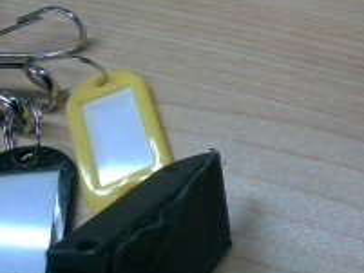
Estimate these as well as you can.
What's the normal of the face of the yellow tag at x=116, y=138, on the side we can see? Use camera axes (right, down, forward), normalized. (-0.40, -0.43, -0.81)
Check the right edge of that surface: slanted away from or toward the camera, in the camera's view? Toward.
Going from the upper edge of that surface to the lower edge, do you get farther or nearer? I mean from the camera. Nearer.
